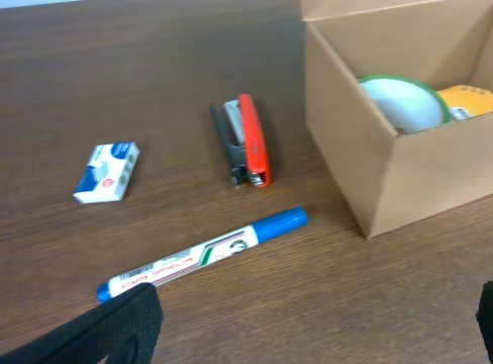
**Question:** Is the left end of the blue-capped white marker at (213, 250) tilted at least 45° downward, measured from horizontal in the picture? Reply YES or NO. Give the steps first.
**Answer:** Ends: left (97, 295); right (306, 213)
Result: NO

